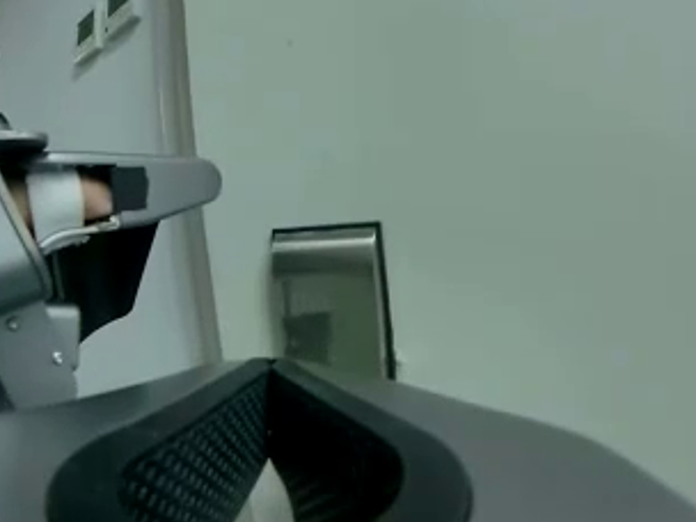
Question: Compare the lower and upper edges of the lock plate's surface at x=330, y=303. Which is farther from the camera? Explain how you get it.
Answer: Normal (right, down, forward): [-0.30, 0.20, -0.93]
Result: Lower.

